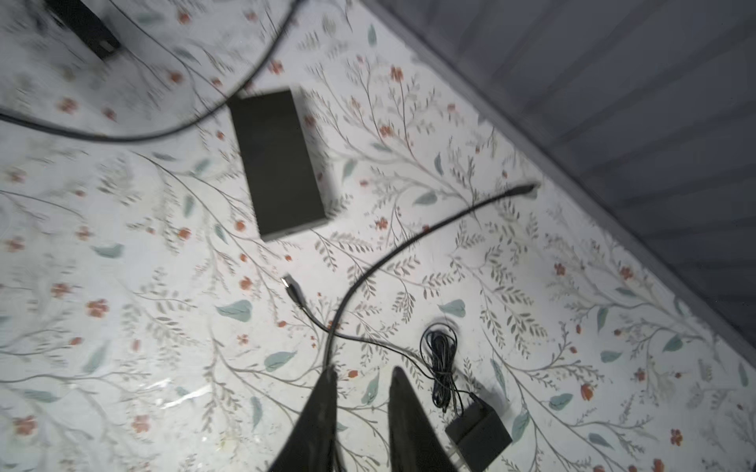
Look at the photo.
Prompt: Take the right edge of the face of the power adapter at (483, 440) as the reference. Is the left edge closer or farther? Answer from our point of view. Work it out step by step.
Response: Normal (right, down, forward): [0.20, -0.14, -0.97]
Result: Closer

